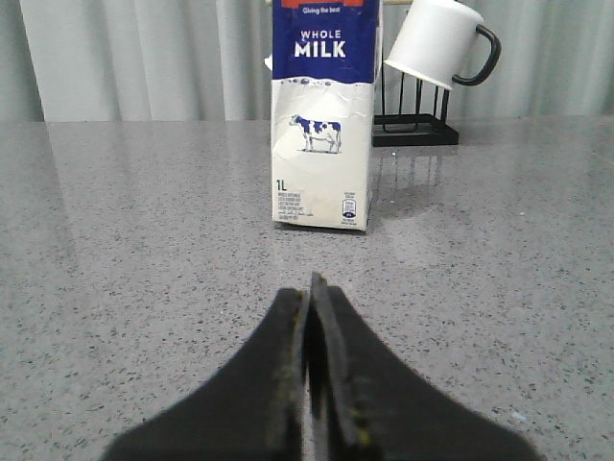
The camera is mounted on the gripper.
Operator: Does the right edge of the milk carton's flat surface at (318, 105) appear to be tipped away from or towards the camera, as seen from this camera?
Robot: Towards the camera
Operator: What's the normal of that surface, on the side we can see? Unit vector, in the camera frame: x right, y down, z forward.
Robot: x=-0.26, y=0.34, z=-0.90
